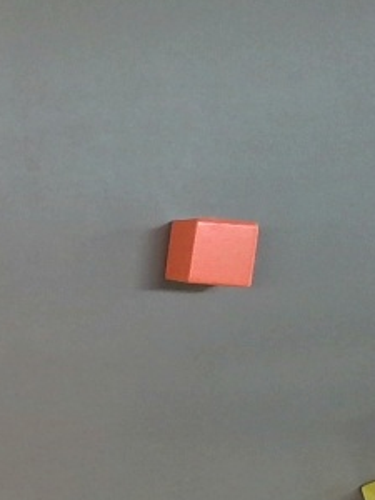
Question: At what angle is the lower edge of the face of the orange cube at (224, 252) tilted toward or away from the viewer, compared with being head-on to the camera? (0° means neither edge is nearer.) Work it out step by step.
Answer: Normal (right, down, forward): [0.36, -0.03, -0.93]
Result: 1 deg toward

